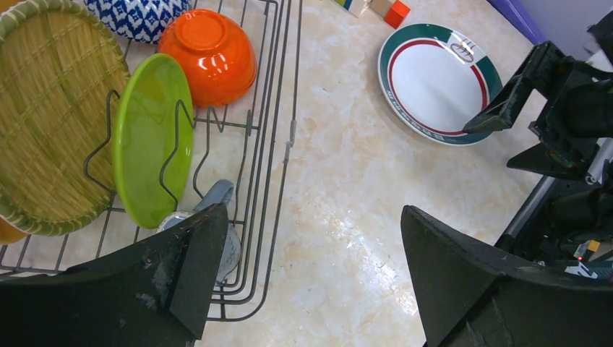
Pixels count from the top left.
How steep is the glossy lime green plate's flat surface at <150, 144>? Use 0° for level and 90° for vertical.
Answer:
81 degrees
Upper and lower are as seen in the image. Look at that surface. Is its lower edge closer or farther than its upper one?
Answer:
farther
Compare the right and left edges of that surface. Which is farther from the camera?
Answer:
the right edge
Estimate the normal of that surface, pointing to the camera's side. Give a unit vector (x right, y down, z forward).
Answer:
(1.00, 0.09, 0.01)
